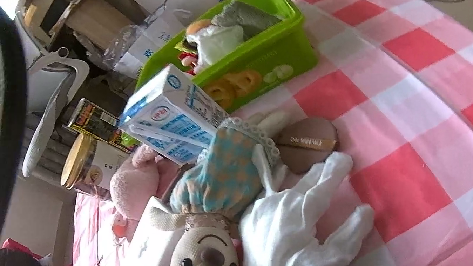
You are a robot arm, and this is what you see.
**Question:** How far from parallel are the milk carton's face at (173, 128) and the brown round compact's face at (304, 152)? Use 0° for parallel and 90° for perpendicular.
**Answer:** 80°.

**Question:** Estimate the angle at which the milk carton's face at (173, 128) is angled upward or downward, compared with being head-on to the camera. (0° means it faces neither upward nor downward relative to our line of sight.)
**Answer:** Down by 48°.

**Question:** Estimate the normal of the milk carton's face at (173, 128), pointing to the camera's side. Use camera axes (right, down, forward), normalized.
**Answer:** (0.02, 0.75, -0.67)

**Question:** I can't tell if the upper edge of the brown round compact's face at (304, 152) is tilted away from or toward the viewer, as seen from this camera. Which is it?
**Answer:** Away.

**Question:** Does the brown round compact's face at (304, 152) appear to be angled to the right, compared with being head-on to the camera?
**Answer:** No.

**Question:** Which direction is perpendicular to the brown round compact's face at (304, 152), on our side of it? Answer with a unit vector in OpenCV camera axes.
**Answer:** (-0.66, -0.34, -0.67)

